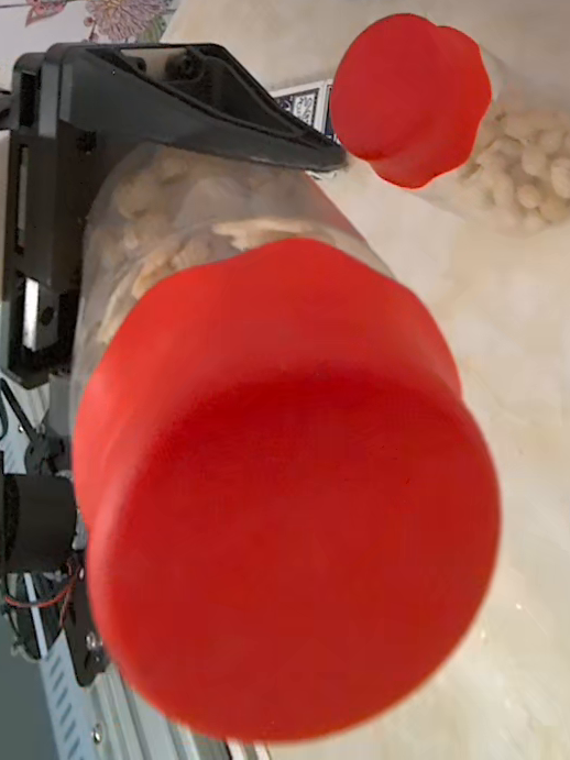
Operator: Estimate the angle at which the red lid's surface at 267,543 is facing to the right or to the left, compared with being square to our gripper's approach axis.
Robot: 6 deg to the right.
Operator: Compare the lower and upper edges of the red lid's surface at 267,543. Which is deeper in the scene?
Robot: The lower edge.
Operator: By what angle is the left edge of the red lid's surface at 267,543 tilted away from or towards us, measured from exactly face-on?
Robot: 8 deg towards us.
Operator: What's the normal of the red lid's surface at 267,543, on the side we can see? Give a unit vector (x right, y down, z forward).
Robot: (0.13, 0.46, -0.88)
